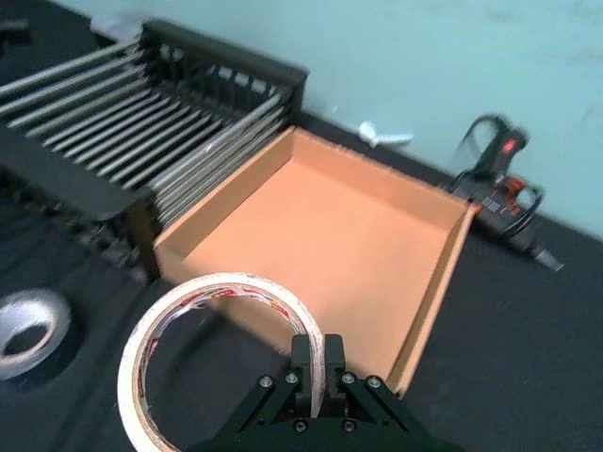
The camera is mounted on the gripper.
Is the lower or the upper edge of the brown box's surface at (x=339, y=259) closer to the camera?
the lower edge
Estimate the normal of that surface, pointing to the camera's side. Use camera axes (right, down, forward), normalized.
(0.11, -0.69, -0.72)
